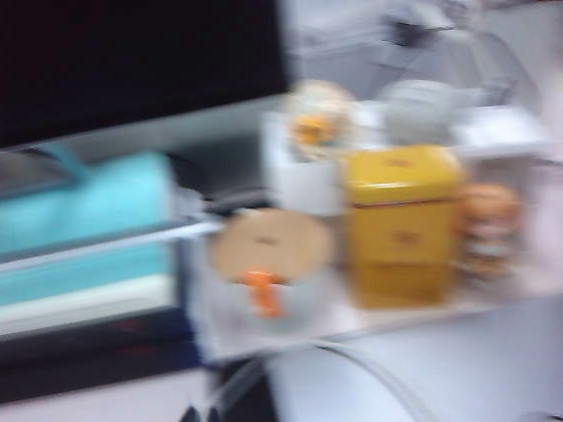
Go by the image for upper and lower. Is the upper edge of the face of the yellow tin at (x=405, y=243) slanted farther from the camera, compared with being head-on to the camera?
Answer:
nope
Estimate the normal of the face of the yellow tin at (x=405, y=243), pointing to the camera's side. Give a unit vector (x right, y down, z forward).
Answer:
(-0.03, 0.55, -0.83)
